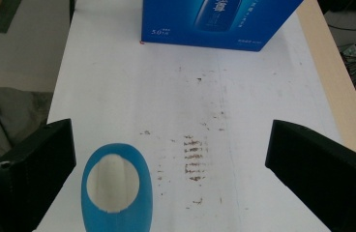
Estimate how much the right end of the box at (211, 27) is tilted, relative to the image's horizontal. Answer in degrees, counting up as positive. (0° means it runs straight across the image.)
-2
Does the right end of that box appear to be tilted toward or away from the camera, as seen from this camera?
Away.
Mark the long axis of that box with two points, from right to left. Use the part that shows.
(293, 30) and (141, 24)
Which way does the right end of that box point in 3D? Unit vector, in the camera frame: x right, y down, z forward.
x=0.99, y=0.04, z=0.10
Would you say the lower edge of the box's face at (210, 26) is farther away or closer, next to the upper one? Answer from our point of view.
Farther away.
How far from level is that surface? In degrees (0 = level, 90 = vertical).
89°.
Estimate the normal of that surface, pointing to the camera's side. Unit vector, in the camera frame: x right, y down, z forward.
x=0.01, y=0.90, z=-0.43
